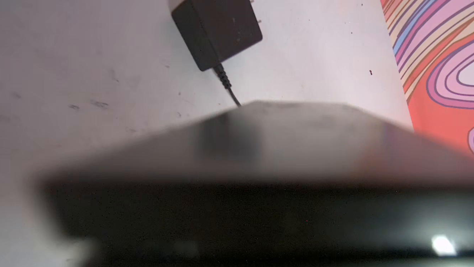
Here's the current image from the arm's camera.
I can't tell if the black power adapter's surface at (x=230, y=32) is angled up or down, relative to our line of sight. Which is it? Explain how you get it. Normal (right, down, forward): x=0.60, y=-0.10, z=-0.80
Result: up
